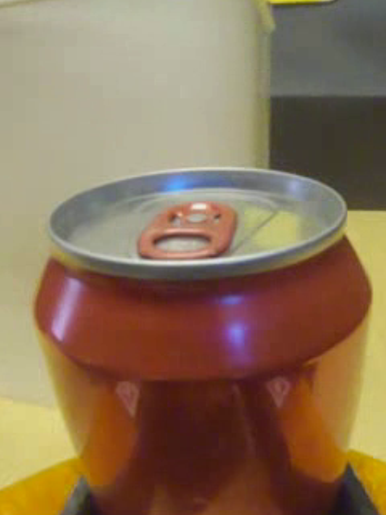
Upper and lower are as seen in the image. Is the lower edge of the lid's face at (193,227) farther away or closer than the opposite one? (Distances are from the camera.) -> Closer
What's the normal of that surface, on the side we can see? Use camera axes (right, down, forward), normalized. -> x=-0.07, y=-0.89, z=-0.45
